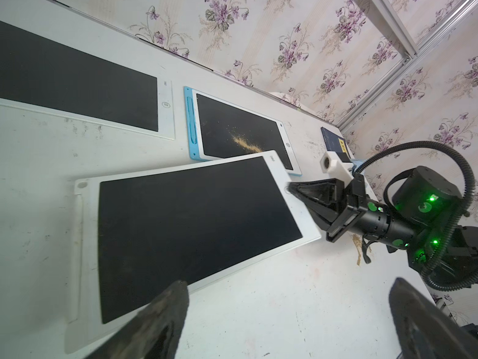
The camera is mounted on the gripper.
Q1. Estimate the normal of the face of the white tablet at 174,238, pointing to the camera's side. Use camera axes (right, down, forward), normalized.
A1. (0.07, -0.60, -0.80)

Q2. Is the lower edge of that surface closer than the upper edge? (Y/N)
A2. Y

